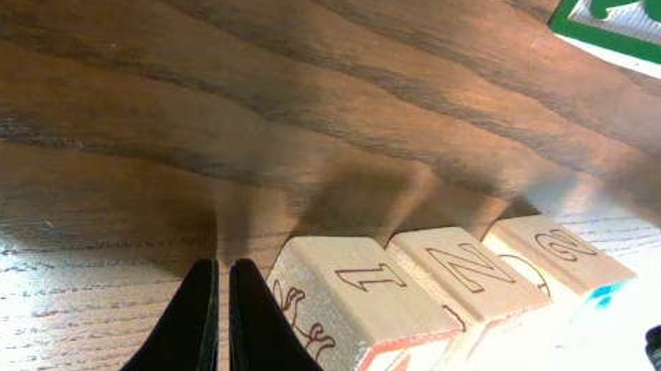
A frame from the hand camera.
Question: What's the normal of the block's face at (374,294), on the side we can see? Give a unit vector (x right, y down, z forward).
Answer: x=0.37, y=-0.85, z=-0.37

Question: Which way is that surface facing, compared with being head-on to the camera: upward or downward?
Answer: Up.

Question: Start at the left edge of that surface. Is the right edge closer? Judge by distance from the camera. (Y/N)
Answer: N

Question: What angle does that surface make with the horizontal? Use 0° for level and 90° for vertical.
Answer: 88 degrees.

